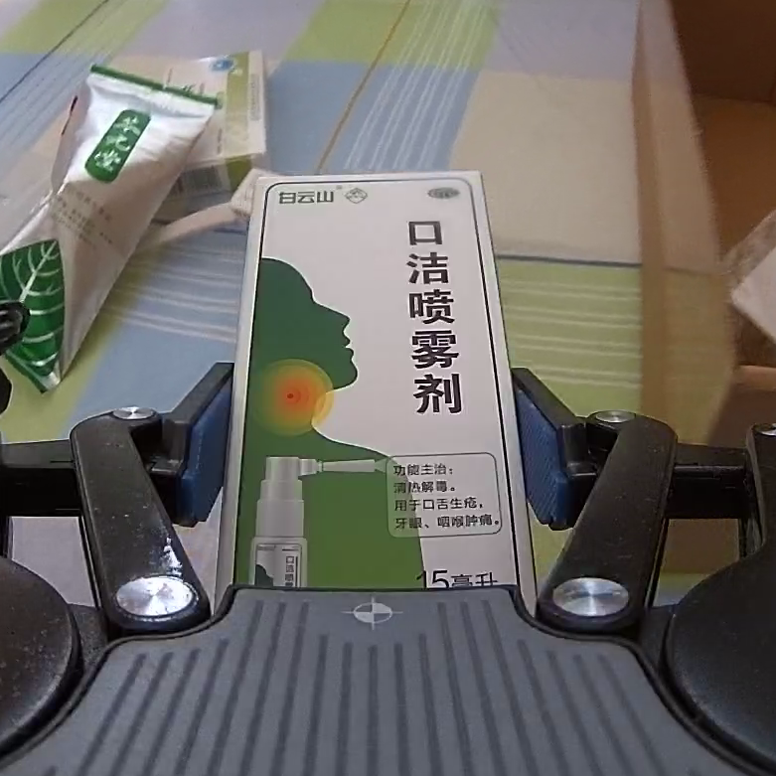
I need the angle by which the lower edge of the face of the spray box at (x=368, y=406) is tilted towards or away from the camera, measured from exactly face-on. towards by 26°
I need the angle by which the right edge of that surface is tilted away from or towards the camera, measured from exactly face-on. towards by 4°
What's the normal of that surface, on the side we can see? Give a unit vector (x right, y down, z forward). x=-0.04, y=-0.46, z=-0.89
